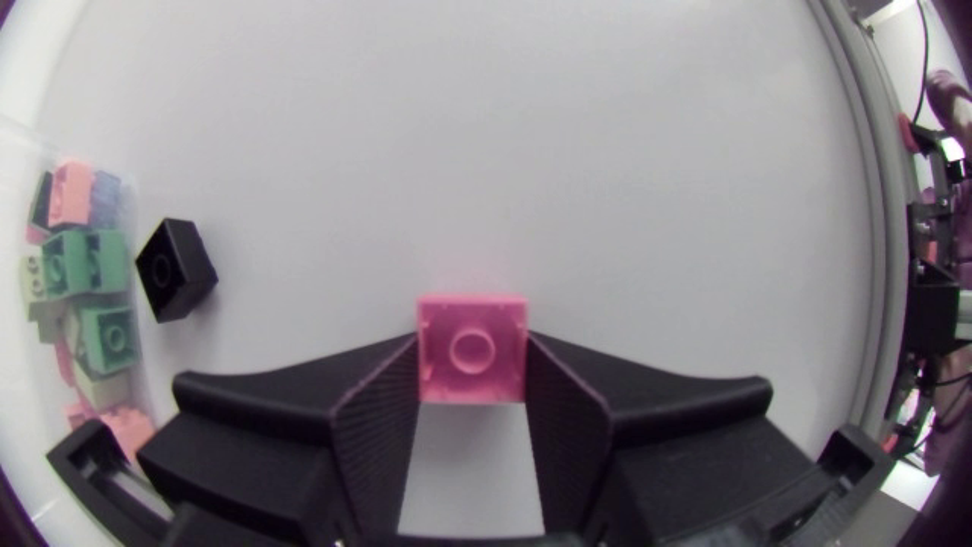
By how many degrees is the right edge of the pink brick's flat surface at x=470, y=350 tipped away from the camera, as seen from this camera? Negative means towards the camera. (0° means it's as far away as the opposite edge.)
0
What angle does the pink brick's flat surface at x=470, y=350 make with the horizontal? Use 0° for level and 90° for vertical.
2 deg
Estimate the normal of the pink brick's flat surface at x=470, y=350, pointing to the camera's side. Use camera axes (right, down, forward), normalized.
(0.05, 0.01, -1.00)
